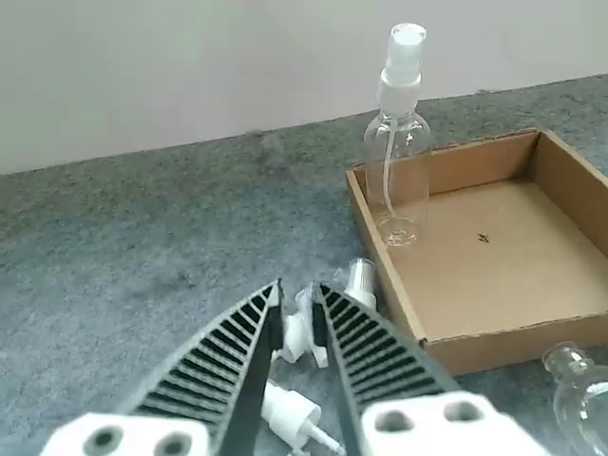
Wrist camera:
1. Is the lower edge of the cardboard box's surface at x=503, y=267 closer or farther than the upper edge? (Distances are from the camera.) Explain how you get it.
Normal (right, down, forward): x=-0.13, y=-0.73, z=-0.68
Result: closer
